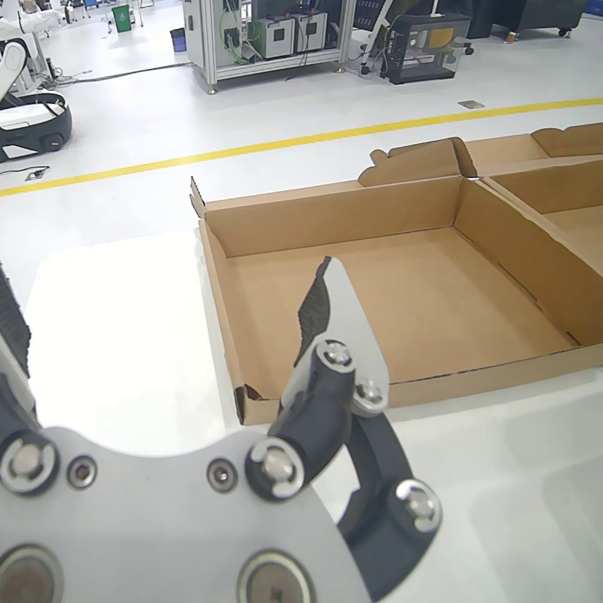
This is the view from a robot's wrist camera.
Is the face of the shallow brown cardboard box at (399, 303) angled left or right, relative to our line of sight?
Right
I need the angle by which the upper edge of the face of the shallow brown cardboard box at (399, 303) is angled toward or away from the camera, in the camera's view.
Away from the camera by 43 deg
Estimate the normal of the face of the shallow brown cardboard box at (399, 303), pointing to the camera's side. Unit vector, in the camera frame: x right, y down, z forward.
(0.12, -0.65, -0.75)
